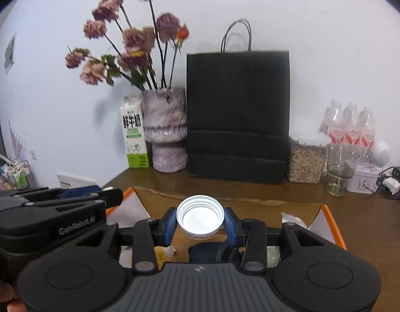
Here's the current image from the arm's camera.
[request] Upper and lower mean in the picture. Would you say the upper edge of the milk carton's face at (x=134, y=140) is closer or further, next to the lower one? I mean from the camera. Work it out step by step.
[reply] Normal (right, down, forward): x=-0.04, y=0.33, z=-0.94
Result: Closer
